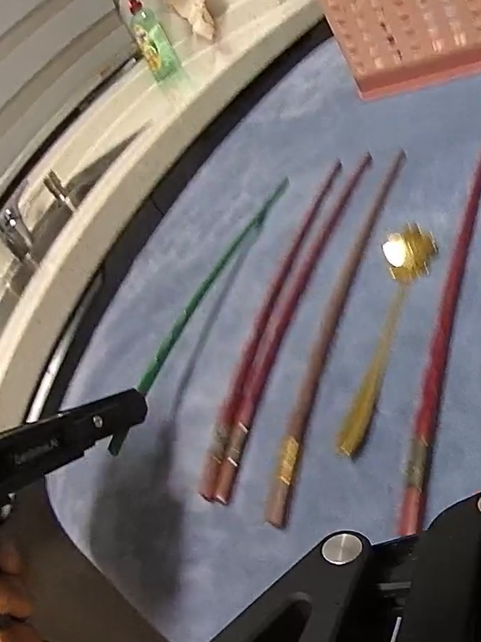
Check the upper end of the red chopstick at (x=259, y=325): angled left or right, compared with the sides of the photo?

right

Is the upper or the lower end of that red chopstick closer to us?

the lower end

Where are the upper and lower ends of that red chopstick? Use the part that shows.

(x=340, y=161) and (x=204, y=498)

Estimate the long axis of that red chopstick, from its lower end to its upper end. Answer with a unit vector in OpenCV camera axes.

(0.40, -0.81, 0.43)

